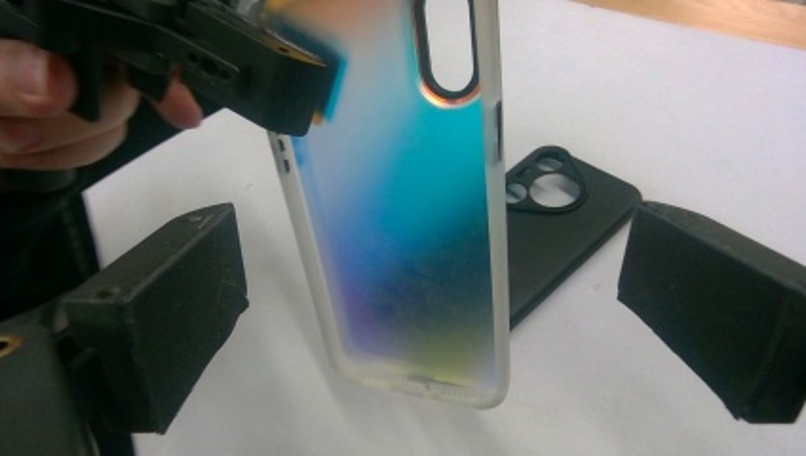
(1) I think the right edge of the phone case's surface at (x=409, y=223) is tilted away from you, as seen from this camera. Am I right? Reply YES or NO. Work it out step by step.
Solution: Normal (right, down, forward): [-0.38, 0.46, -0.80]
Result: NO
